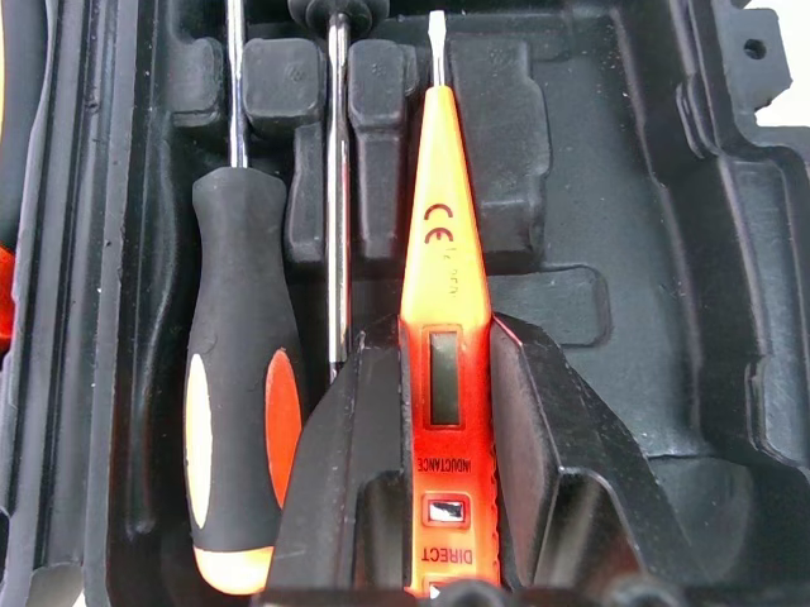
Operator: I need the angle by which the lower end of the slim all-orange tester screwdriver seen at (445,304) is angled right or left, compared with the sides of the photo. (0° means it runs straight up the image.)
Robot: Right by 2 degrees.
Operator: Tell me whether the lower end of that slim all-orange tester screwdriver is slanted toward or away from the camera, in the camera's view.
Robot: Toward.
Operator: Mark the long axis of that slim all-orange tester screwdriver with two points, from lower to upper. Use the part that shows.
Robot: (455,596) and (435,11)
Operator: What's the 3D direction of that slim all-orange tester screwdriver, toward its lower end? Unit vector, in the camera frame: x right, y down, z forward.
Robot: [0.01, 0.97, -0.25]
